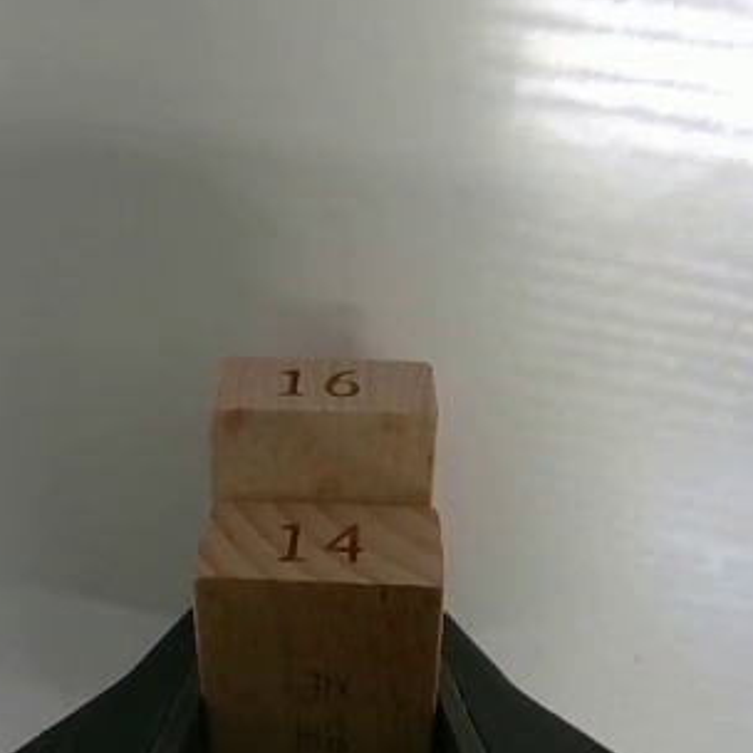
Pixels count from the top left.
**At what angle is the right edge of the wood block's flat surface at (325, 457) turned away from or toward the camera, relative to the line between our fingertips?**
2° toward the camera

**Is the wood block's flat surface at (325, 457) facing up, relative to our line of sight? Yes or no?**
No

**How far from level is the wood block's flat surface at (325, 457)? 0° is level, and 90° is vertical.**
7°

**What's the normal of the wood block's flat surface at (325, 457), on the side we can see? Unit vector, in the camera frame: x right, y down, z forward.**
[0.02, 0.23, -0.97]

